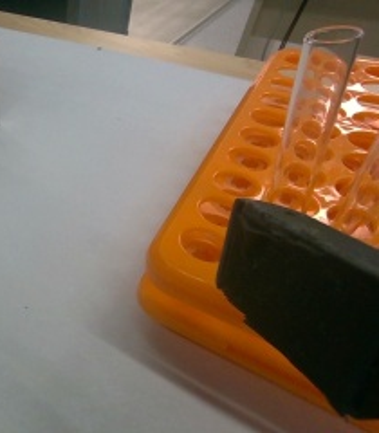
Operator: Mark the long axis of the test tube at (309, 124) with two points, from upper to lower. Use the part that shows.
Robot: (335, 26) and (288, 210)
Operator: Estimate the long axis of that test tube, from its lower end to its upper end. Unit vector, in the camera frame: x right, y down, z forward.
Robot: [-0.03, -0.57, -0.82]
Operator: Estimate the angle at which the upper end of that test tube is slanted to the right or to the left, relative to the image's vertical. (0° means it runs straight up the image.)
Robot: to the right by 15°
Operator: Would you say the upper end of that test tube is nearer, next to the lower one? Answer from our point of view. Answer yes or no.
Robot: yes
